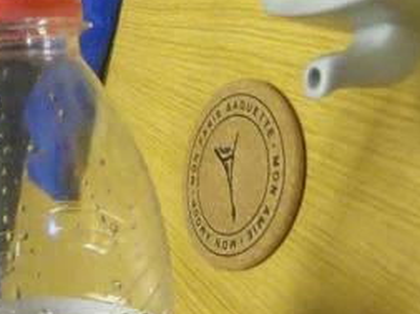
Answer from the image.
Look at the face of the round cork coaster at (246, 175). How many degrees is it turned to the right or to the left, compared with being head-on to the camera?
55 deg to the left
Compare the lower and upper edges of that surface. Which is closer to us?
the lower edge
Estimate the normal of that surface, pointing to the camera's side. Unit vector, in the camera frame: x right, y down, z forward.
[-0.85, -0.12, -0.52]
